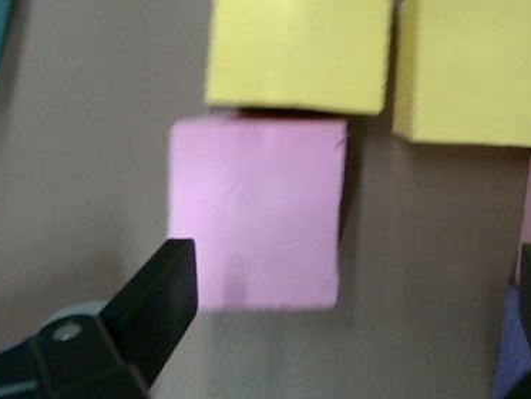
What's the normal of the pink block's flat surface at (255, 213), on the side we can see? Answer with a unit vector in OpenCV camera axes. x=-0.08, y=0.15, z=-0.99
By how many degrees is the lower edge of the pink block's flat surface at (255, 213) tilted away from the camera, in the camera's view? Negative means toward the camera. 10
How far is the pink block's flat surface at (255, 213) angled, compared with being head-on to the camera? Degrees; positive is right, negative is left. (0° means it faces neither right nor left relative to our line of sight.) -6
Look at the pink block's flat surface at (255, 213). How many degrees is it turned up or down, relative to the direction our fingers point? 10 degrees up
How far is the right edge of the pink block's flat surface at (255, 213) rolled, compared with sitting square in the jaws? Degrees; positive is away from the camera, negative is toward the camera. 8
